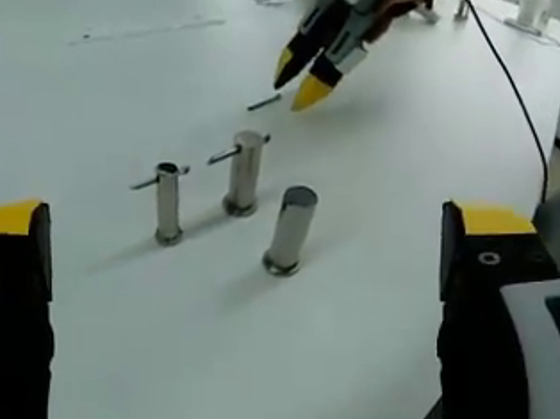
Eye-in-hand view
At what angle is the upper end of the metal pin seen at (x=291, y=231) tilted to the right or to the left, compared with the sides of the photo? right by 17°
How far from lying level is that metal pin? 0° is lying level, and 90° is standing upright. 88°
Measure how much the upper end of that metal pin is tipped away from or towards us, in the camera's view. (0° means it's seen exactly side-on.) towards by 46°
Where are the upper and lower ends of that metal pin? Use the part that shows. (x=303, y=186) and (x=277, y=275)
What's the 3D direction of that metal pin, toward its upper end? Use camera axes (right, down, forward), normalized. [0.16, -0.72, -0.68]
